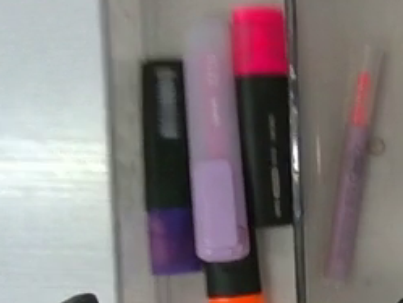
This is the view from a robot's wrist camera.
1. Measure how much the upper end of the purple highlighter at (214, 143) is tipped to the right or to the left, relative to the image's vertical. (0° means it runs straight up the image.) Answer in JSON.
{"direction": "left", "degrees": 4}
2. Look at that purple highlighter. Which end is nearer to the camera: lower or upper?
the lower end
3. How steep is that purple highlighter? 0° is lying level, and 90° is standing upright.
9°
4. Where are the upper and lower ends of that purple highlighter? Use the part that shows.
(205, 18) and (222, 262)
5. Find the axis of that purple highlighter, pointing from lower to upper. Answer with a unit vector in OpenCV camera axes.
[-0.06, -0.97, 0.24]
